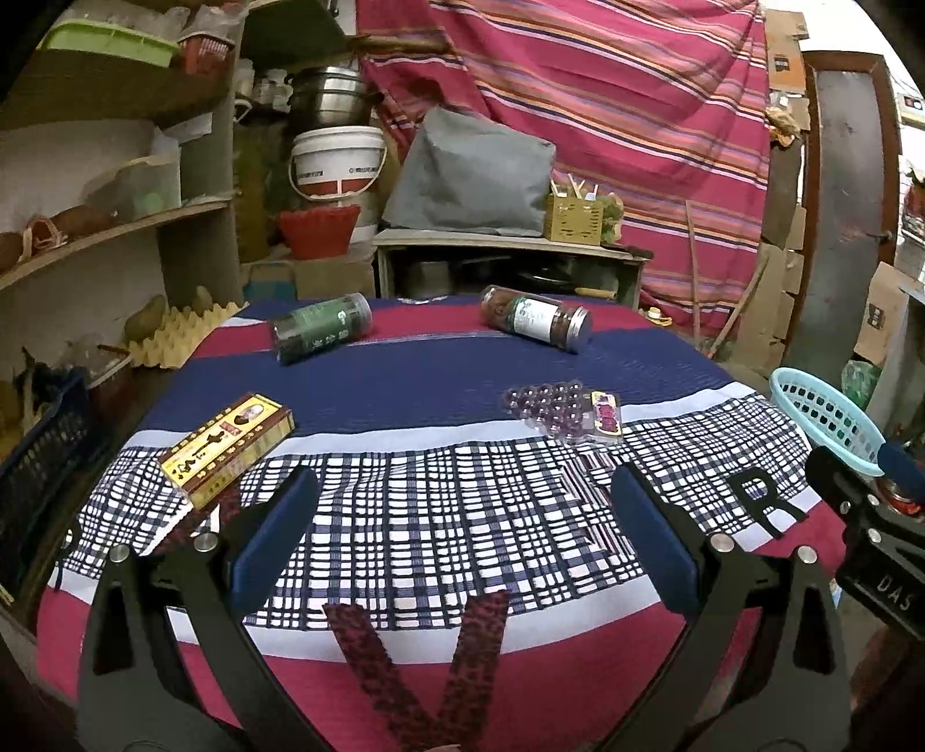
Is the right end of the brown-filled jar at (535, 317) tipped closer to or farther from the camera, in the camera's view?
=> closer to the camera
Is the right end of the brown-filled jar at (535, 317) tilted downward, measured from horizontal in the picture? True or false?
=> true
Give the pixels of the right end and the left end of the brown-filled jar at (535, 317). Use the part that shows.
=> (590, 335) and (479, 300)
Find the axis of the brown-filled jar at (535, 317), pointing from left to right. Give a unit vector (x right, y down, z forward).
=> (0.77, 0.35, -0.54)
